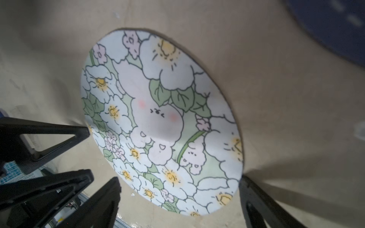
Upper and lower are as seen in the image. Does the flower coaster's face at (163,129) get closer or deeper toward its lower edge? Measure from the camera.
Deeper.
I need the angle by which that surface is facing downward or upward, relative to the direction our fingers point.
1° down.
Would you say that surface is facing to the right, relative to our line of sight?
No.
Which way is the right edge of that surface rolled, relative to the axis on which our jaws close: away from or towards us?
Towards.
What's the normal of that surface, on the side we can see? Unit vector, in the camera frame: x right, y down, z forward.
(-0.41, 0.41, -0.81)
